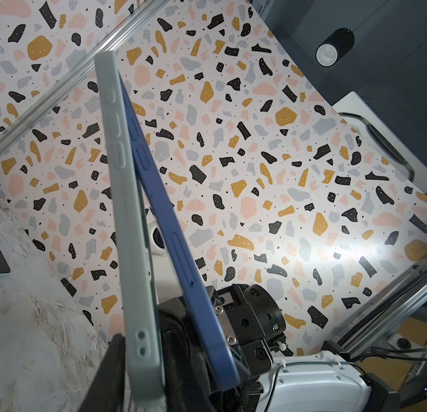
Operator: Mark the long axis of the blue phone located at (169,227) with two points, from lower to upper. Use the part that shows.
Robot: (230,388) and (115,81)
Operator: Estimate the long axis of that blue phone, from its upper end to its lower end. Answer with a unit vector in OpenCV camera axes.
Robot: [0.40, 0.90, -0.16]
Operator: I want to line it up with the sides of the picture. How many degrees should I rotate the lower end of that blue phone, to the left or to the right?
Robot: turn it 20° left
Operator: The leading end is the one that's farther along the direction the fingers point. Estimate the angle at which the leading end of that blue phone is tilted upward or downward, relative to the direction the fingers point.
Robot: 49° up
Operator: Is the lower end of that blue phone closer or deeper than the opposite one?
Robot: closer
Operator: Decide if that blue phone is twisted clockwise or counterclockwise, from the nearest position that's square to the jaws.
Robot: CCW
